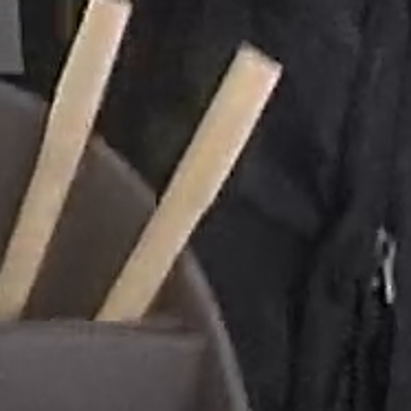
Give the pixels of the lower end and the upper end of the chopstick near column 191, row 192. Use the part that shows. column 111, row 328 and column 266, row 54
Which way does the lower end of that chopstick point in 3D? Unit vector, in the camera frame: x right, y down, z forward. [-0.53, 0.81, 0.26]
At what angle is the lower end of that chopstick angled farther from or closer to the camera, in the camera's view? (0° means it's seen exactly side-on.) Farther from the camera by 15°
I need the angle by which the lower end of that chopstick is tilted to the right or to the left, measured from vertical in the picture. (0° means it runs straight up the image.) To the left by 29°
